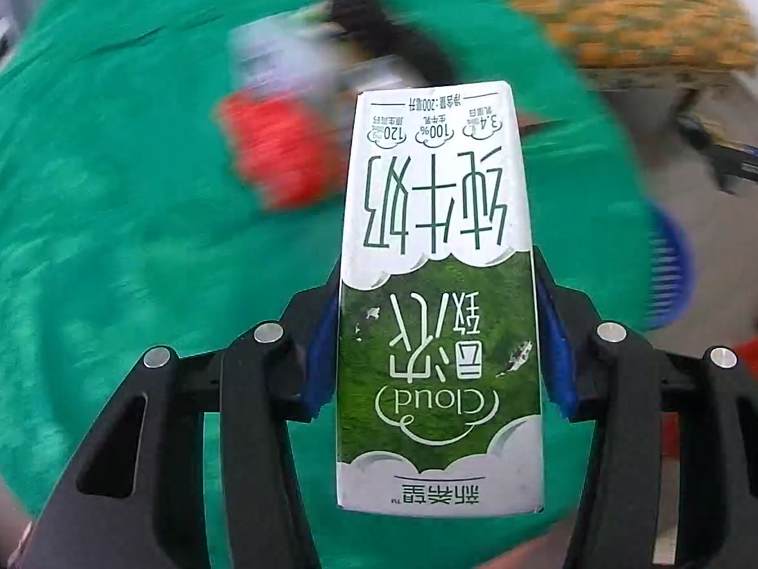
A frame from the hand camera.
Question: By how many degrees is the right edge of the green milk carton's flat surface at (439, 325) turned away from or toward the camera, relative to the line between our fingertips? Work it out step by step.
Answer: Normal (right, down, forward): [-0.21, -0.22, -0.95]
Line between the fingertips: [0.99, 0.03, -0.14]
Result: 5 degrees toward

